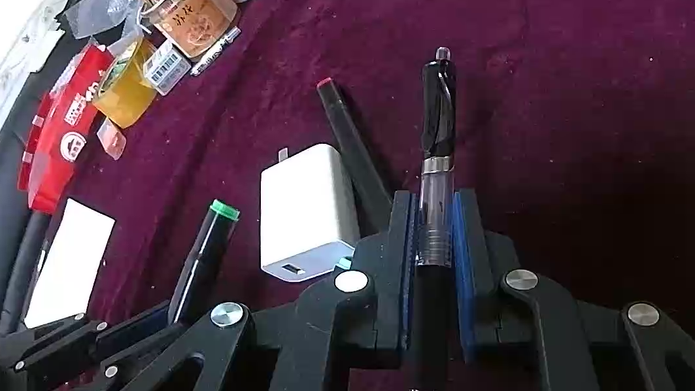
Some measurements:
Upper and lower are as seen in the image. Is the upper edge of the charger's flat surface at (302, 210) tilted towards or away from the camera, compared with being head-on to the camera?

Away from the camera

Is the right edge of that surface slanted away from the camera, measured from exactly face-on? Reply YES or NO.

NO

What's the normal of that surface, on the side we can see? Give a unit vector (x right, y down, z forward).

x=-0.49, y=-0.45, z=-0.75

